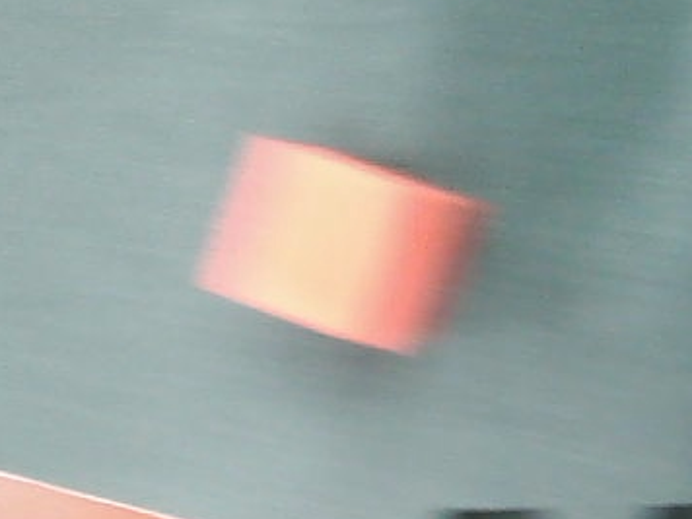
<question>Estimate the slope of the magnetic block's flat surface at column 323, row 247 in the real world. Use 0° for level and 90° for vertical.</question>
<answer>1 degree</answer>
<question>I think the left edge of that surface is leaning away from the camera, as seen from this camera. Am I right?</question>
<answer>Yes</answer>
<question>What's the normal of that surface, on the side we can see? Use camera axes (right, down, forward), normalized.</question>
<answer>[-0.33, -0.01, -0.95]</answer>
